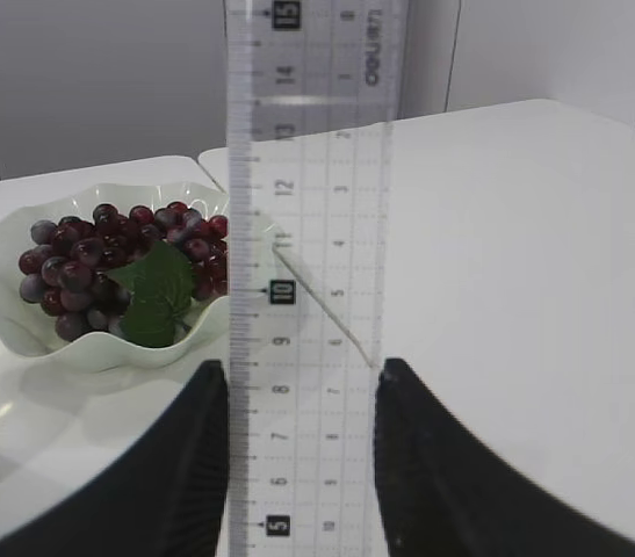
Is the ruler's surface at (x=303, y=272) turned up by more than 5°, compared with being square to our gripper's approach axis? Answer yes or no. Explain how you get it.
Normal (right, down, forward): (0.04, 0.23, -0.97)
Fingers: (-0.05, -0.45, 0.89)
Result: Yes.
